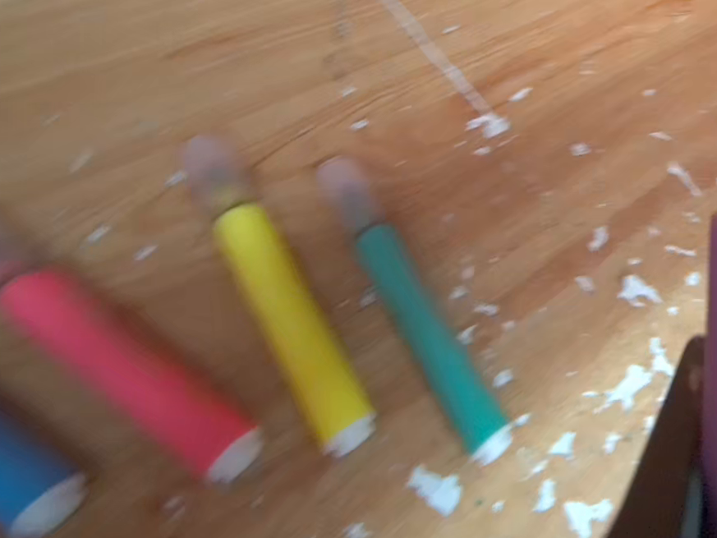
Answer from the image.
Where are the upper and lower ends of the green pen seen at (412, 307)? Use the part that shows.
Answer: (330, 159) and (495, 459)
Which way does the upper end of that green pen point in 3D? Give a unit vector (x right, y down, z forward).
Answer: x=-0.45, y=-0.81, z=0.39
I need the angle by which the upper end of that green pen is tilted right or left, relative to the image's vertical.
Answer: 29 degrees left
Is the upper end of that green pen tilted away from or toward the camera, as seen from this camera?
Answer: Away from the camera
